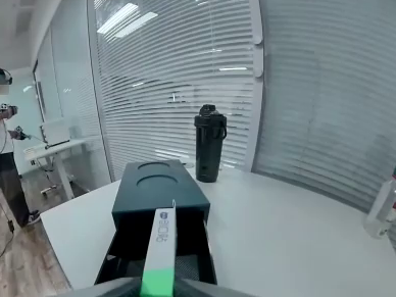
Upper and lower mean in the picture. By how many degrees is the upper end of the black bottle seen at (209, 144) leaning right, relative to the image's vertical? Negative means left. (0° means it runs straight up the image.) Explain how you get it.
Ends: upper (211, 104); lower (205, 182)
Result: 5
